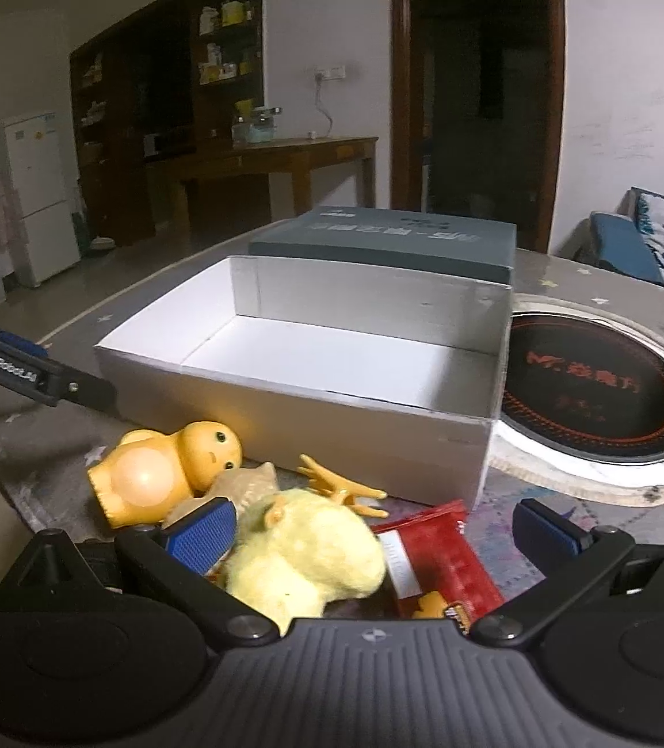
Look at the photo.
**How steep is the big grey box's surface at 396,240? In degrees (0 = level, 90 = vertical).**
1 degree

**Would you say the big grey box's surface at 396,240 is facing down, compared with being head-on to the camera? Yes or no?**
no

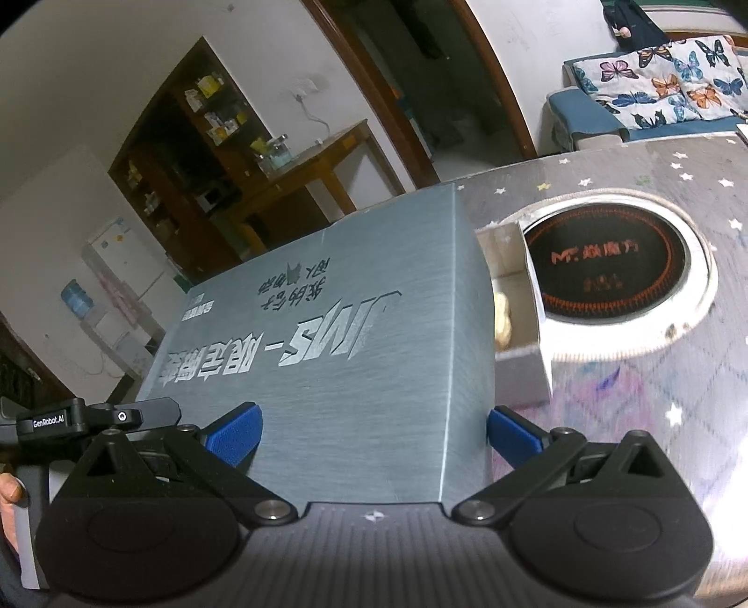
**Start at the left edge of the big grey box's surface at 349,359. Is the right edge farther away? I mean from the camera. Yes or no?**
no

